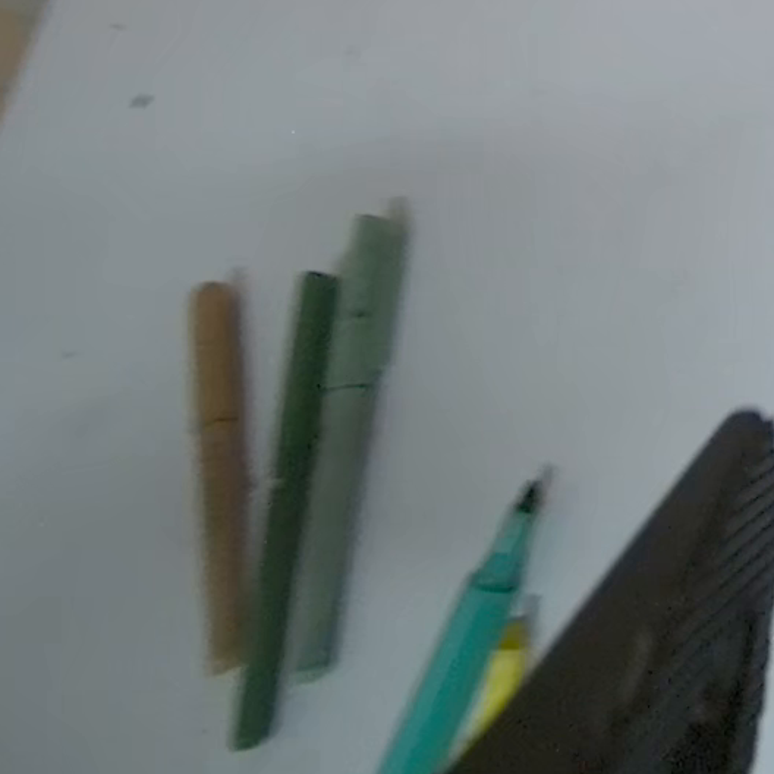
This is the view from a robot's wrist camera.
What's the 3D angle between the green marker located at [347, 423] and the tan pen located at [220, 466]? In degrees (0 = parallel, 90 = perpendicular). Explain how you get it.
Ends: upper [383, 206]; lower [305, 680]
Axis, lower to upper (right, down, forward): (0.04, -0.99, 0.10)
Other ends: upper [213, 281]; lower [228, 670]
Other axis, lower to upper: (-0.21, -0.86, 0.47)
Result: 27 degrees.

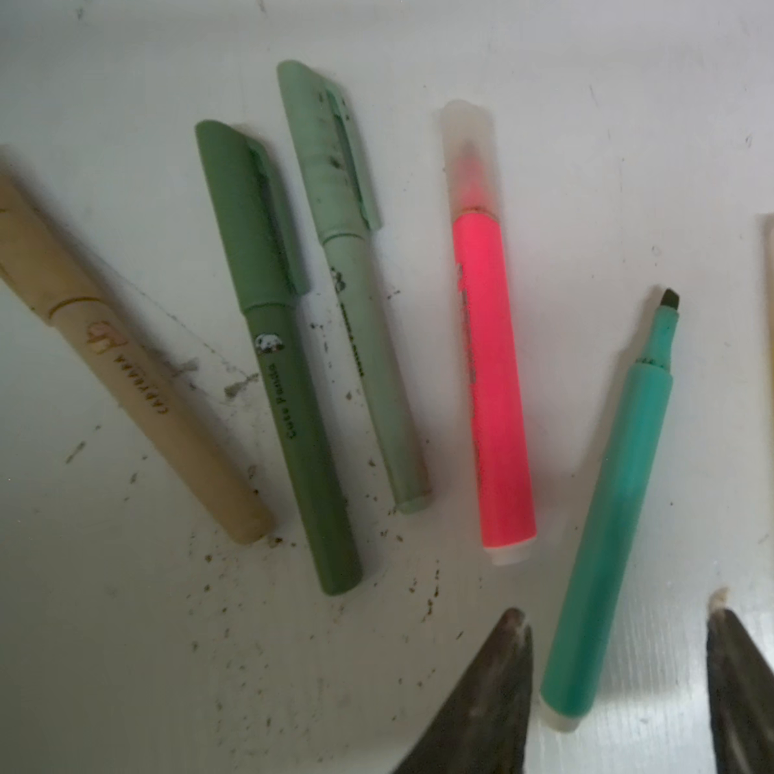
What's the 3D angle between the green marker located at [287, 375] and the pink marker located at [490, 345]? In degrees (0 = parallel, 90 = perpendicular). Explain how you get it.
Ends: upper [226, 122]; lower [340, 593]
Axis, lower to upper (right, down, forward): (-0.23, -0.95, 0.22)
Other ends: upper [464, 101]; lower [513, 562]
Other axis, lower to upper: (-0.07, -0.98, 0.19)
Result: 10 degrees.

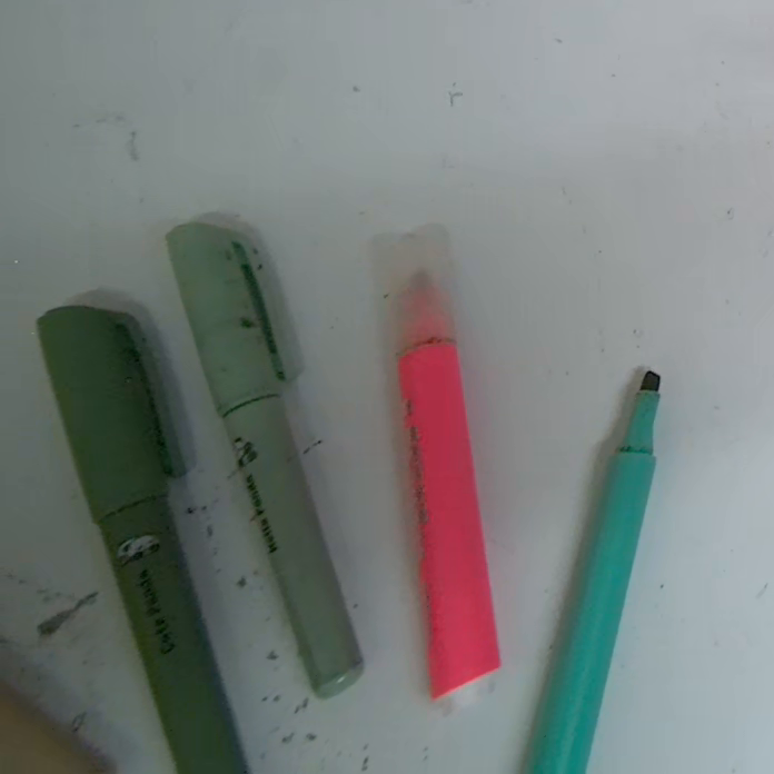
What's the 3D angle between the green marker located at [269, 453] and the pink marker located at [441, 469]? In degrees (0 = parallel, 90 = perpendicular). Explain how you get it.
Ends: lower [338, 692]; upper [200, 220]
Axis, upper to lower (right, down, forward): (0.33, 0.91, -0.26)
Other ends: upper [415, 273]; lower [470, 683]
Other axis, lower to upper: (-0.18, -0.94, 0.29)
Result: 9 degrees.

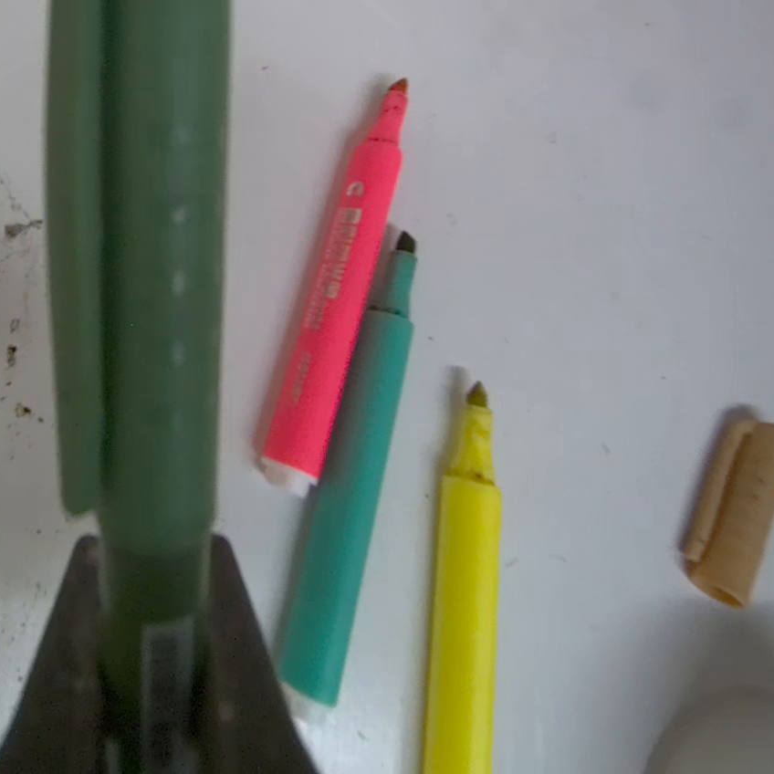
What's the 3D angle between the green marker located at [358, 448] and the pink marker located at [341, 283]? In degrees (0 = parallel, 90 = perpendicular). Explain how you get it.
Ends: lower [303, 698]; upper [405, 232]
Axis, upper to lower (right, down, forward): (-0.25, 0.96, -0.16)
Other ends: upper [397, 77]; lower [285, 488]
Other axis, lower to upper: (0.27, -0.94, 0.19)
Result: 2 degrees.

